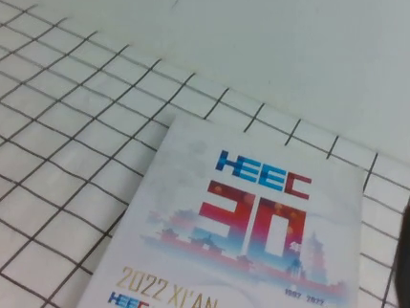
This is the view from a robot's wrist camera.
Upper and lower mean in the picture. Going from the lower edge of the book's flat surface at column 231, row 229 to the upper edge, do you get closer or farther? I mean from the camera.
Farther
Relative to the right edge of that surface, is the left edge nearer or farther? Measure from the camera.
Nearer
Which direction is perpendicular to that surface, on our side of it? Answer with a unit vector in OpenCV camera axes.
x=0.19, y=-0.73, z=-0.66
